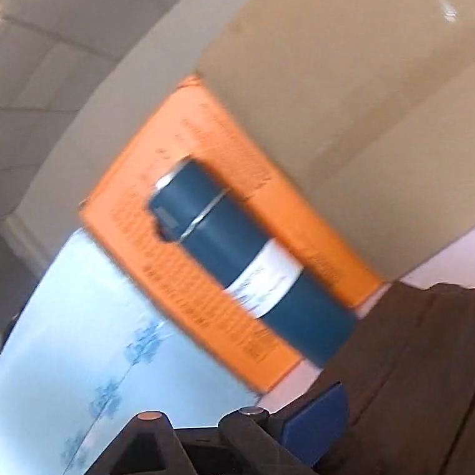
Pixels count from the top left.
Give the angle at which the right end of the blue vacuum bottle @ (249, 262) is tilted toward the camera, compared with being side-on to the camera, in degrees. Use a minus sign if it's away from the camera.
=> -7
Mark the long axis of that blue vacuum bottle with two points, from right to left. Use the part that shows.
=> (339, 347) and (164, 174)
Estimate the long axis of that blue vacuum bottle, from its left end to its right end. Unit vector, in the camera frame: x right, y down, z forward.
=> [0.72, 0.69, 0.06]
